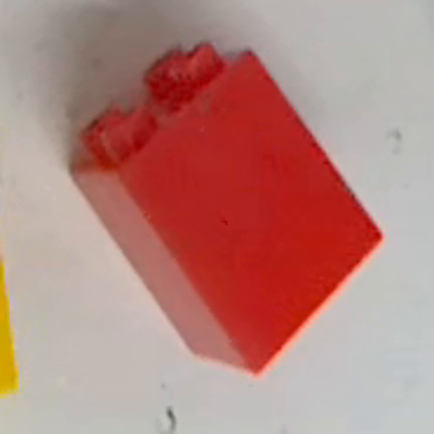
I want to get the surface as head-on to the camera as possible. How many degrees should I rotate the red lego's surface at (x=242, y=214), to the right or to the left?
Turn it 20° left.
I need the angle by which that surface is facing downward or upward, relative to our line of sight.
0°.
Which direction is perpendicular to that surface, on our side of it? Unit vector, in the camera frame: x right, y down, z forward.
x=0.33, y=0.00, z=-0.94
